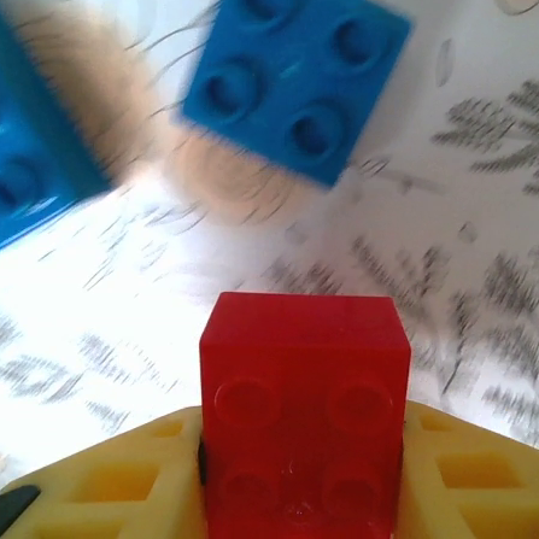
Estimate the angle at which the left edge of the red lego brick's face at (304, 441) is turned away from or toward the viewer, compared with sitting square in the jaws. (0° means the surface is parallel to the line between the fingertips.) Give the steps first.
Normal (right, down, forward): (-0.08, 0.25, -0.97)
Line between the fingertips: (1.00, -0.02, -0.05)
Result: 2° away from the viewer
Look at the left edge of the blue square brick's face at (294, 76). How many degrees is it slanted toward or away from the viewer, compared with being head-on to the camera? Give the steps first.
Normal (right, down, forward): (-0.13, 0.36, -0.93)
Result: 5° away from the viewer
